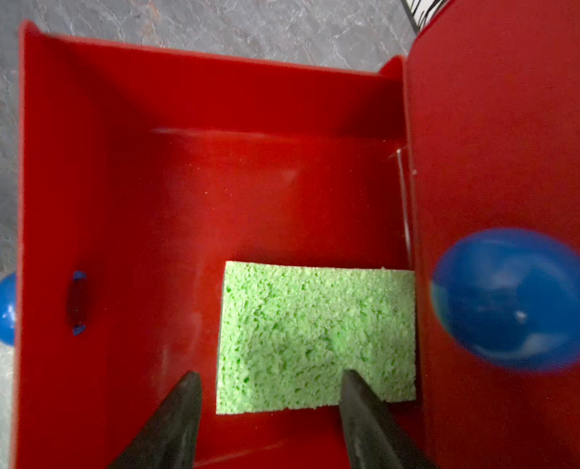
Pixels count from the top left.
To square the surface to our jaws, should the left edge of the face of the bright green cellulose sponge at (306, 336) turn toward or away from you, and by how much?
Turn it away from me by 14 degrees
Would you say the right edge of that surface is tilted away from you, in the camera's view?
Yes
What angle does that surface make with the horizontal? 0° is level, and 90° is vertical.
2 degrees
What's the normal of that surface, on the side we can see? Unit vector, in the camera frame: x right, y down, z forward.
(0.30, -0.10, -0.95)
